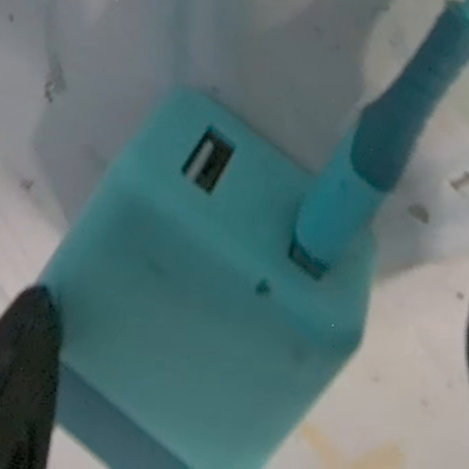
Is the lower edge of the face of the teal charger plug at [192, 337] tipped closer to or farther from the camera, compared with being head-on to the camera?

Farther.

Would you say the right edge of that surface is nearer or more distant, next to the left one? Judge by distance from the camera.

Nearer.

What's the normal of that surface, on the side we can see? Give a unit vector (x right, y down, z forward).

x=-0.21, y=0.48, z=-0.85

